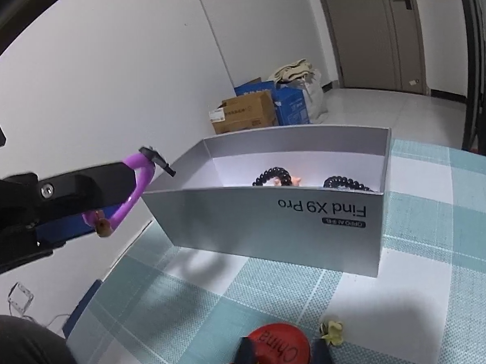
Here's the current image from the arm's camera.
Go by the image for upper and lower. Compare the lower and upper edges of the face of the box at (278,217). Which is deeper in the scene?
lower
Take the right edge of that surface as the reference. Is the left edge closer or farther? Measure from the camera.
farther
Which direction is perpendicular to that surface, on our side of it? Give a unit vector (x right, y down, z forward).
[-0.46, 0.55, -0.70]
